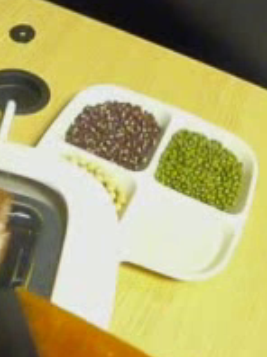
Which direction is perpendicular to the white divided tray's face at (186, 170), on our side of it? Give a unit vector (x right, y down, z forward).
x=0.30, y=-0.59, z=-0.75
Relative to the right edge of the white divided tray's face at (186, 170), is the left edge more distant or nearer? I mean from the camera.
nearer
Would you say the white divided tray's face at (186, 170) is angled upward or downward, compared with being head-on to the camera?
upward
